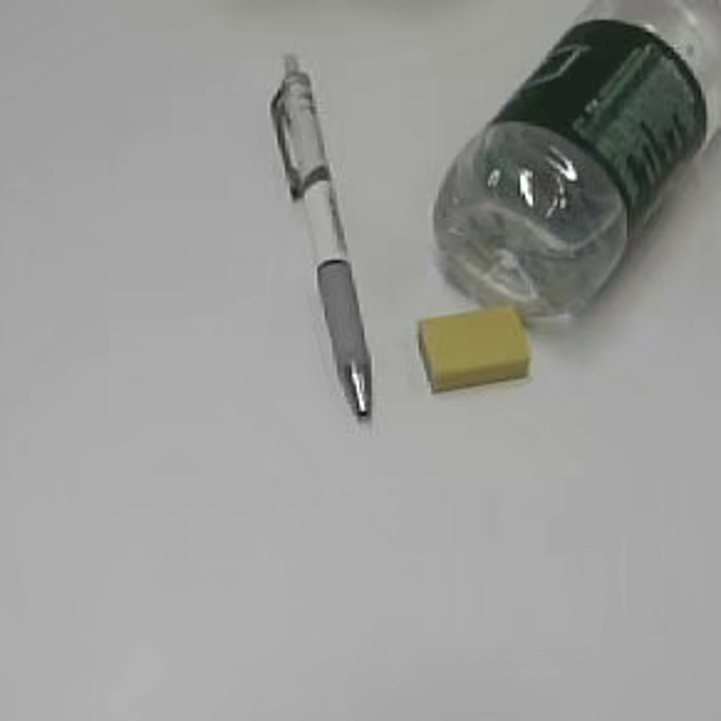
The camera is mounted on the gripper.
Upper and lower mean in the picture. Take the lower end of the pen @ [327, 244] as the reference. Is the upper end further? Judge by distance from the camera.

yes

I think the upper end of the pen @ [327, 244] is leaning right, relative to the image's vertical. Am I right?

no

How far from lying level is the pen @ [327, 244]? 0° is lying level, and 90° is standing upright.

1°

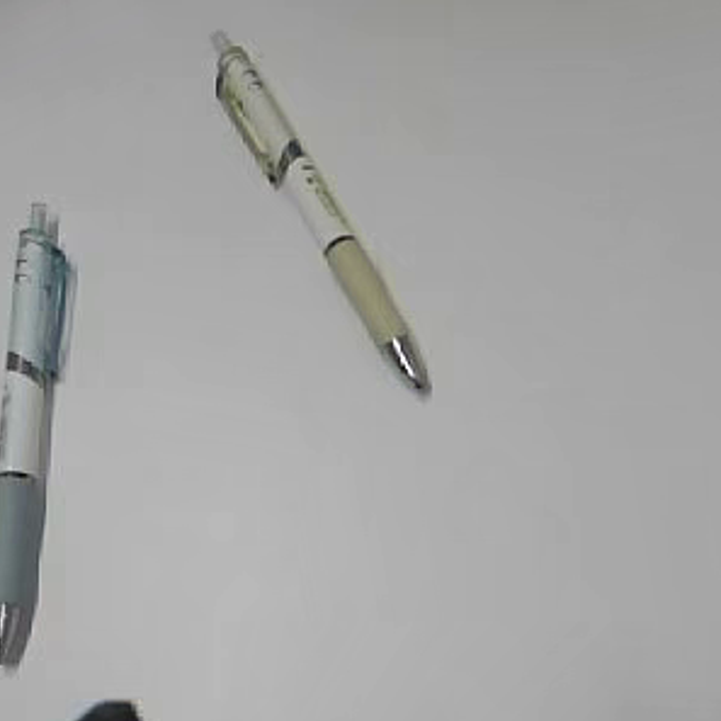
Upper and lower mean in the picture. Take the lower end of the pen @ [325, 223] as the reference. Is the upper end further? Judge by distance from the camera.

yes

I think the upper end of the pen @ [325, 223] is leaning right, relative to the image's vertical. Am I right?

no

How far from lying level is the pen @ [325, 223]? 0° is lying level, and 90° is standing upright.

1°

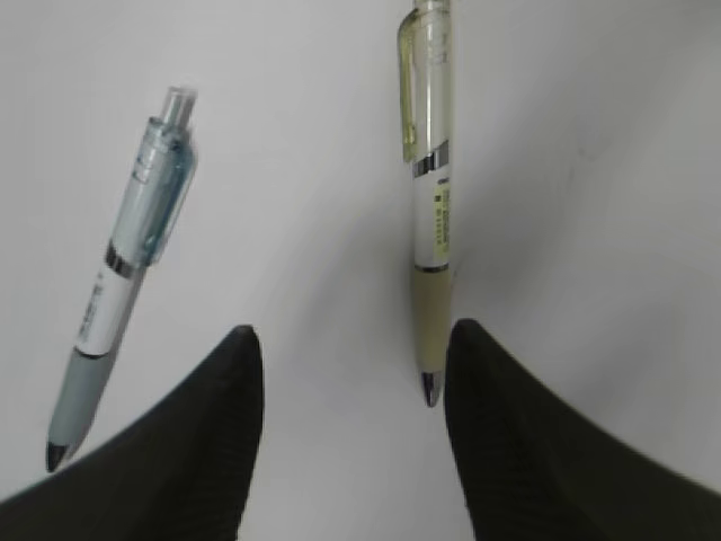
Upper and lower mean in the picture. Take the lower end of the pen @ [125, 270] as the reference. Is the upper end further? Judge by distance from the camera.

no

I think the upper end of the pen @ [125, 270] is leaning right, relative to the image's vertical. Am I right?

yes

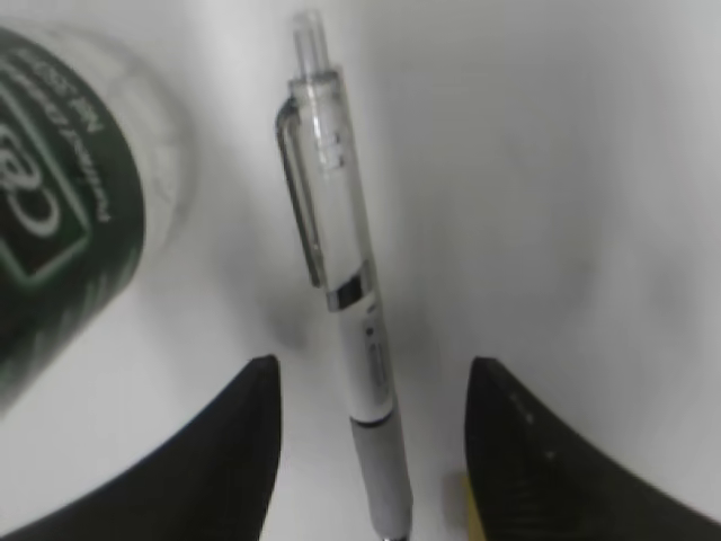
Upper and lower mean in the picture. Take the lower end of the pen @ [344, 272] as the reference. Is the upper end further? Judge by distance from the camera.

no

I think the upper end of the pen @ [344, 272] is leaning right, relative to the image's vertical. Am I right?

no

